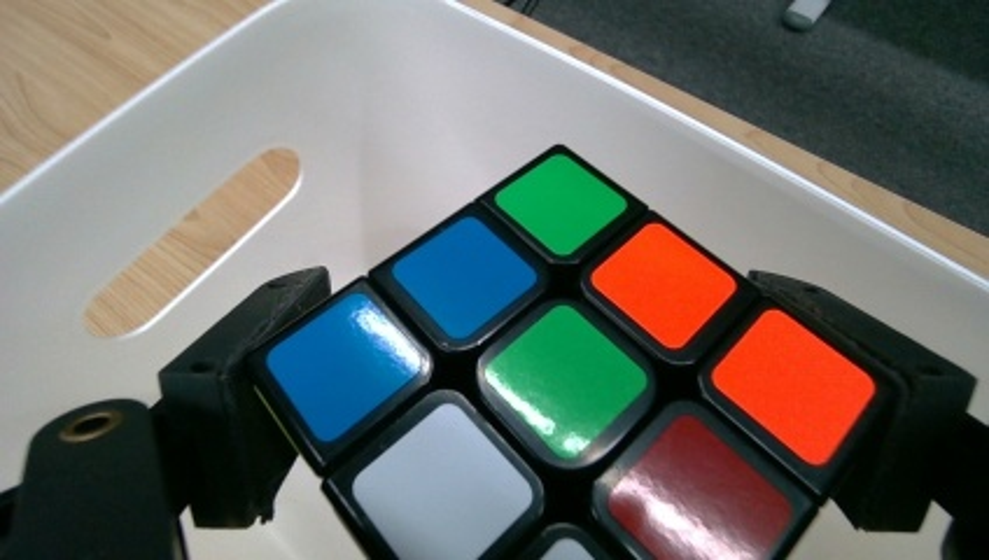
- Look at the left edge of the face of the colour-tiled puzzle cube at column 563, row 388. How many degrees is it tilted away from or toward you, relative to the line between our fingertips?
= 1 degree away from me
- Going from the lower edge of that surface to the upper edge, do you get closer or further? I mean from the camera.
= further
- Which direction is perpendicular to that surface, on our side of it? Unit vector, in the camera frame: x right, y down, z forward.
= x=-0.01, y=-0.48, z=-0.88
